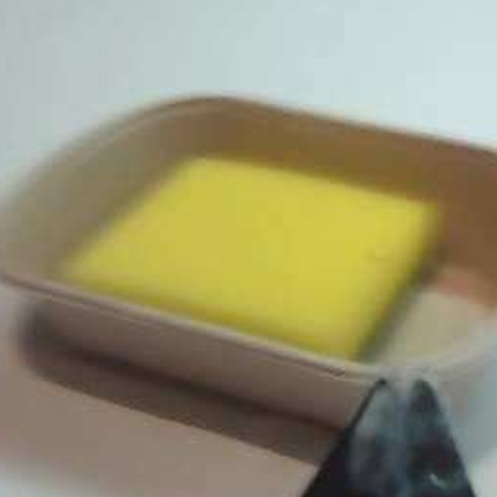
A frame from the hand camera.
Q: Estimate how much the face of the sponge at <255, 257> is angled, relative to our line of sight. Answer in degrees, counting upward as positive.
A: 50
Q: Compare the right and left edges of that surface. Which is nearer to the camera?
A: Right.
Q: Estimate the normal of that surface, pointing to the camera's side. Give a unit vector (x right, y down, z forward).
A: [-0.13, -0.77, -0.63]
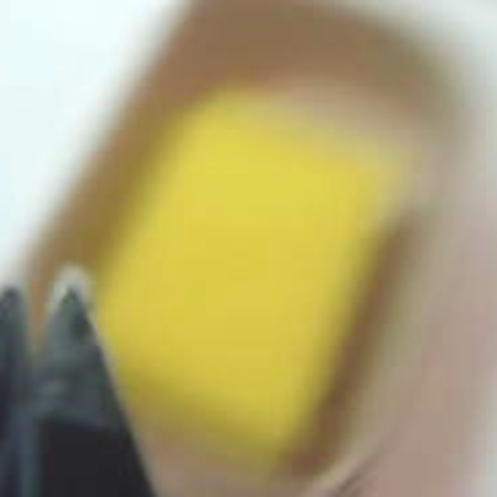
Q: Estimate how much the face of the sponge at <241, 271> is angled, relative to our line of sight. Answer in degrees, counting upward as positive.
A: 29
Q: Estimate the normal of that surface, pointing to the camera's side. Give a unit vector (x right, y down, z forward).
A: [0.03, -0.50, -0.87]
